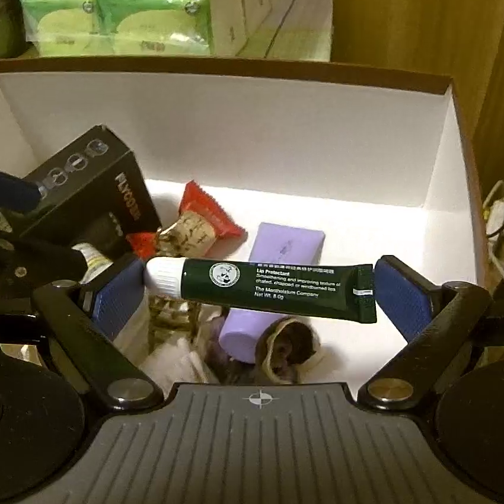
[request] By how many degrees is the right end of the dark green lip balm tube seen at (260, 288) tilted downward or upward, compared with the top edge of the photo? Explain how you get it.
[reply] Ends: right (378, 297); left (143, 272)
Result: 6 degrees downward
